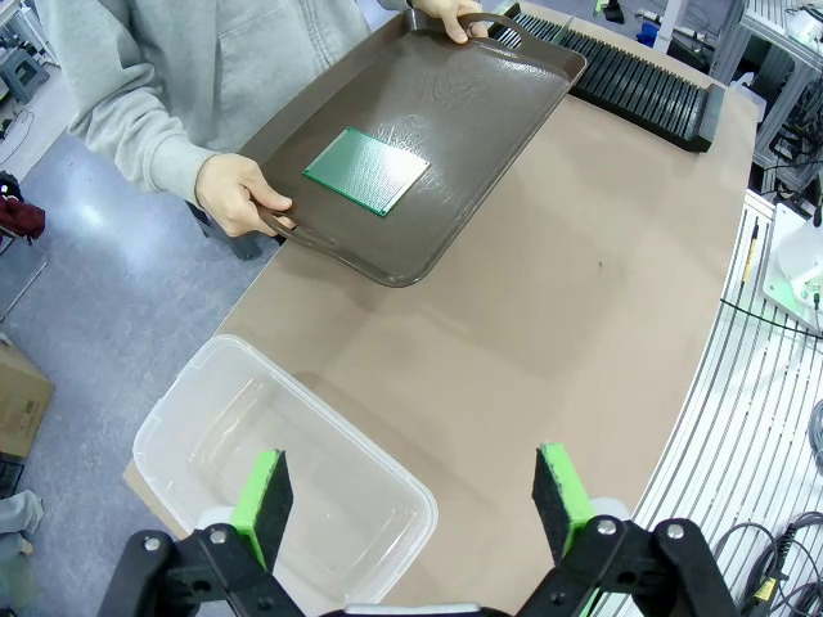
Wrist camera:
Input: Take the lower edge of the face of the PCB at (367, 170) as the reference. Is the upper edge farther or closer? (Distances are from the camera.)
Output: Farther
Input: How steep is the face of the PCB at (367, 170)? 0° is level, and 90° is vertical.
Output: 5 degrees
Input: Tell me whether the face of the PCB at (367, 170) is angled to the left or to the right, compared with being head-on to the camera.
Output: To the left
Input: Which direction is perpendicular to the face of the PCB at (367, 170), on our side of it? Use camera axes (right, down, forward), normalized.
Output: [-0.16, -0.40, -0.90]
